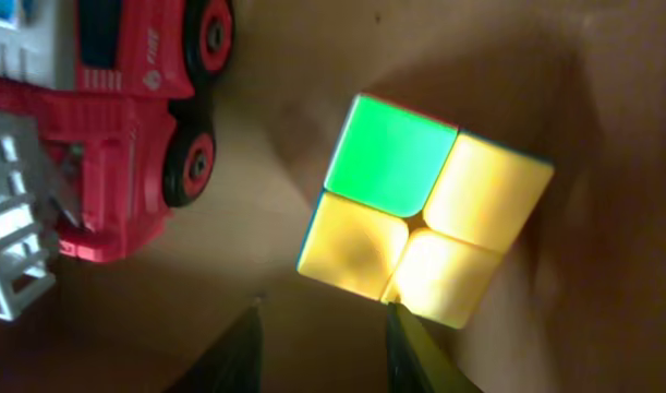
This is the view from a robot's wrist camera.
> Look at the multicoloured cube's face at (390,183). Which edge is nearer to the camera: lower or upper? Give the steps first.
Normal (right, down, forward): (-0.06, 0.32, -0.95)
Result: the upper edge
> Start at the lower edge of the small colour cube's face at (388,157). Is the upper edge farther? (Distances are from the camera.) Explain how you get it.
Normal (right, down, forward): (-0.06, 0.33, -0.94)
Result: nope
